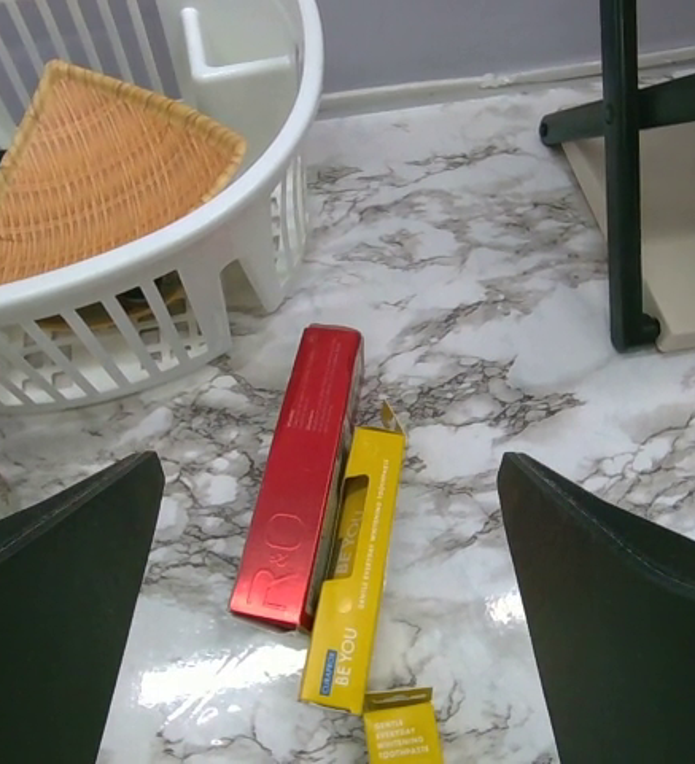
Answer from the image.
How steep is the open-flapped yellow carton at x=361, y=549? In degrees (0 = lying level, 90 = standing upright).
1 degree
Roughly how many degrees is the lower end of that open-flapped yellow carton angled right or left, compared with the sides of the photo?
11 degrees left
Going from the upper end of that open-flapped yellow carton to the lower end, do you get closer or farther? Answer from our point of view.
closer
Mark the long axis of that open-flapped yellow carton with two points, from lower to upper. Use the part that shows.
x=331, y=708 and x=388, y=405
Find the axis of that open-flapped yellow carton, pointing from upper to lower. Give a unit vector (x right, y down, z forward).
(-0.19, 0.87, -0.45)
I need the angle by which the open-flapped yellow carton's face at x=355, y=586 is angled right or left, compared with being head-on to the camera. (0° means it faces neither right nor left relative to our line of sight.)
1 degree left
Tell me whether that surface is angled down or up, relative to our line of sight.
up
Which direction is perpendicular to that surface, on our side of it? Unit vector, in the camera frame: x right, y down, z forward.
(-0.03, -0.46, -0.89)
